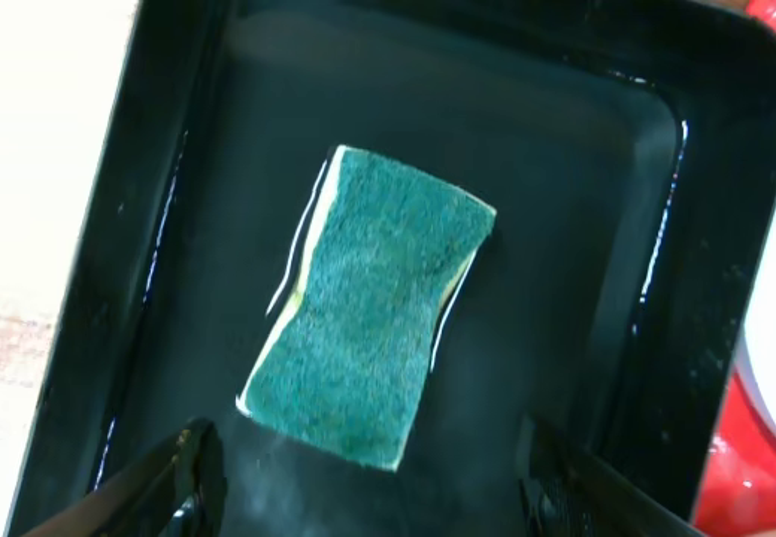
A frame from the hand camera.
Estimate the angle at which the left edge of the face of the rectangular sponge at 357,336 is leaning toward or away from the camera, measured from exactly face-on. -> 0 degrees
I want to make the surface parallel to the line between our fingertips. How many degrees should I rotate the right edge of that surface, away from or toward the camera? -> turn it toward the camera by 2 degrees
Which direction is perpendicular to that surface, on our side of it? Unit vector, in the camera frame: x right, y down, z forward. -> [0.07, 0.00, -1.00]
